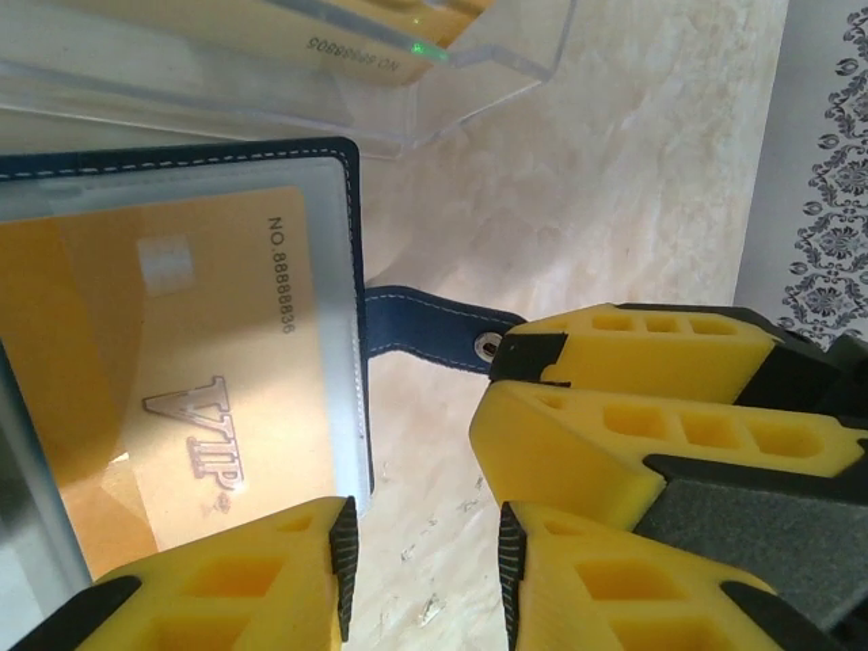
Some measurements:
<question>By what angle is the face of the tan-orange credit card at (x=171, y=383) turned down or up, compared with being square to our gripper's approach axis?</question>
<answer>up by 5°</answer>
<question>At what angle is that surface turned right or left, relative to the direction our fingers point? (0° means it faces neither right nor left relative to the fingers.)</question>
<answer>right by 40°</answer>
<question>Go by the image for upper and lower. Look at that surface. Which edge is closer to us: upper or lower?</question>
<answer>upper</answer>
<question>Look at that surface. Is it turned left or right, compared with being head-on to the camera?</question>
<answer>right</answer>
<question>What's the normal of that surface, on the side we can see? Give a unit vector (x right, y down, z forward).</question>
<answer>x=0.65, y=0.27, z=-0.71</answer>
